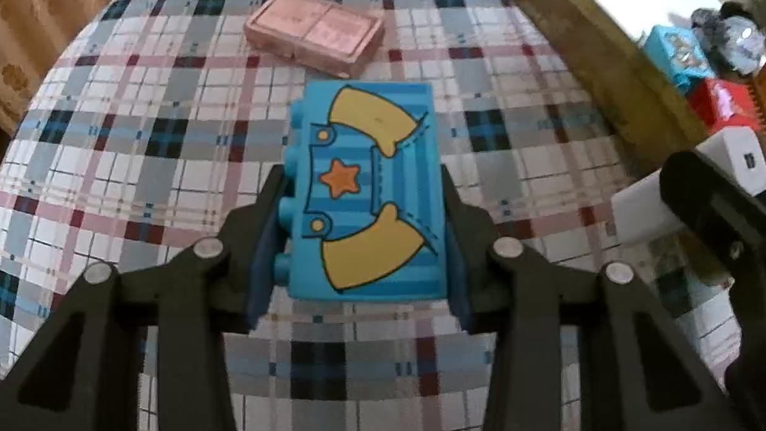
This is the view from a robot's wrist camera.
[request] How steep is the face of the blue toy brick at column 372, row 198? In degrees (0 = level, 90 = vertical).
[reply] 6 degrees.
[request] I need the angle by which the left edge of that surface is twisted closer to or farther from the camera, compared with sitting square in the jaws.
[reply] 0 degrees.
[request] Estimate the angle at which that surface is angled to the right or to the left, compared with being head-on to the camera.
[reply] 3 degrees right.
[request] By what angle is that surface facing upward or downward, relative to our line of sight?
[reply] 17 degrees up.
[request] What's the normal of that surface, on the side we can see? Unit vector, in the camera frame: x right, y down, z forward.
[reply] x=0.08, y=-0.25, z=-0.97
